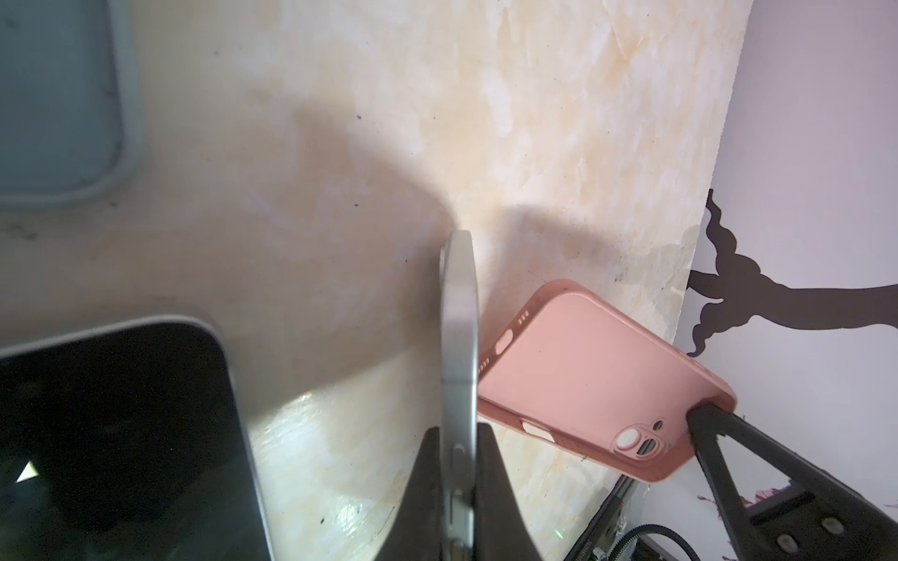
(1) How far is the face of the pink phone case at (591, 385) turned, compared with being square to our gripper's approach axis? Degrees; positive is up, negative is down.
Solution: -4
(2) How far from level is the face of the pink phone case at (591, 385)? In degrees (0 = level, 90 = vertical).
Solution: 37°
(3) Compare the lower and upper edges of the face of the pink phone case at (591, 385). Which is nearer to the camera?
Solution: upper
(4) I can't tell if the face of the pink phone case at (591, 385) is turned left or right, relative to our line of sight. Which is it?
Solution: right
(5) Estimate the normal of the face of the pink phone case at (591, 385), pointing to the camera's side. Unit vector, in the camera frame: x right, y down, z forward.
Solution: x=0.10, y=0.53, z=-0.84
